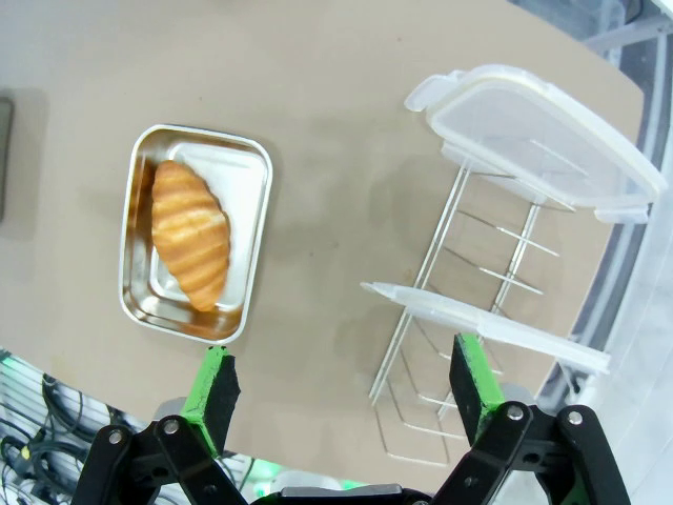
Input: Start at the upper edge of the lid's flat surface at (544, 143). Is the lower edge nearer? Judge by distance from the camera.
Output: No.
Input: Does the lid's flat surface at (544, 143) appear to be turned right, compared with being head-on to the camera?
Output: No.
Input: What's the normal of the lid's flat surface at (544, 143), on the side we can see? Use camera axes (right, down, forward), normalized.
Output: [-0.37, 0.93, 0.07]
